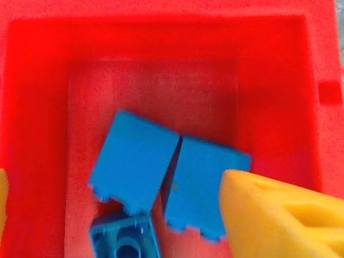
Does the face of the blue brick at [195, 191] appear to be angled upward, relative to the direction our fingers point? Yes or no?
Yes
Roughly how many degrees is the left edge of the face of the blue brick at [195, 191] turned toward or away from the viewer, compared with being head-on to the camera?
7 degrees toward the viewer
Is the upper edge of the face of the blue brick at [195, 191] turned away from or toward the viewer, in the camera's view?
Toward the viewer
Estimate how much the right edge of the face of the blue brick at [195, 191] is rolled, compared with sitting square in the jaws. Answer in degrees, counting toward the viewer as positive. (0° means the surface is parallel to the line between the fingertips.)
7
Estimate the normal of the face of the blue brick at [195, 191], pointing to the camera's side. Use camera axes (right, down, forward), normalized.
x=0.06, y=0.08, z=-1.00
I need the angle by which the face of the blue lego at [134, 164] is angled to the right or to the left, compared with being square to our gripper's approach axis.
6 degrees to the left
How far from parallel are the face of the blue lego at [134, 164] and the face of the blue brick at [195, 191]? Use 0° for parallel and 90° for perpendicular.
2 degrees
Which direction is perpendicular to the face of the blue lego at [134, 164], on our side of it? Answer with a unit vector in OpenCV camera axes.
x=0.09, y=0.05, z=-0.99
